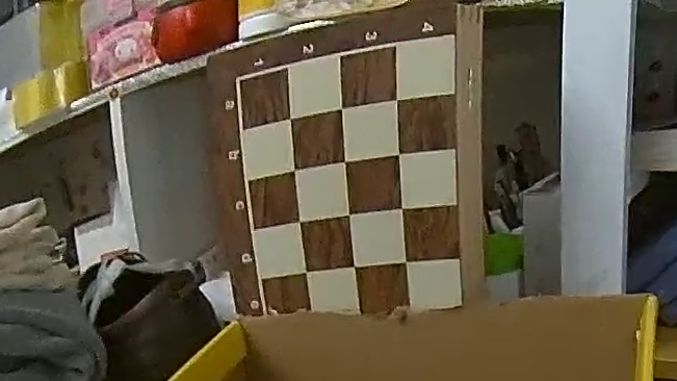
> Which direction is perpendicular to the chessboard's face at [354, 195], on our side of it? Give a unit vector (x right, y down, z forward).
[-0.43, 0.16, -0.89]
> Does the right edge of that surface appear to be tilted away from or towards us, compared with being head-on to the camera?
towards us
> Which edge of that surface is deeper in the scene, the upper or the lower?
the lower edge
